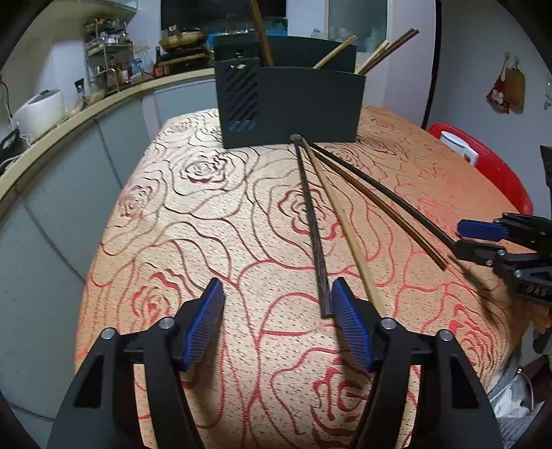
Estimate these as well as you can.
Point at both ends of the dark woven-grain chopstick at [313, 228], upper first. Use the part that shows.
[295, 140] and [327, 317]
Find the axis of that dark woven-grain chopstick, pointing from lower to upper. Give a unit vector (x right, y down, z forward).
(-0.01, -0.70, 0.71)
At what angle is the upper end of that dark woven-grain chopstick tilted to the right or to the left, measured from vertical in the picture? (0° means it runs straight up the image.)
To the left by 10°
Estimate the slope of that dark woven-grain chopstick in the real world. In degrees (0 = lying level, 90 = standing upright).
0°
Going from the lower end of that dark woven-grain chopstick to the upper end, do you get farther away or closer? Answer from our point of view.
Farther away
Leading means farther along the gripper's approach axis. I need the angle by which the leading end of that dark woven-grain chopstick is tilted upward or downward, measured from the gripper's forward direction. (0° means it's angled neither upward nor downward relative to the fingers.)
Upward by 30°
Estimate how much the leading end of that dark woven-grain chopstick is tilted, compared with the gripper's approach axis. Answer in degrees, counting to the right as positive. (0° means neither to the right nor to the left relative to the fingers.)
0
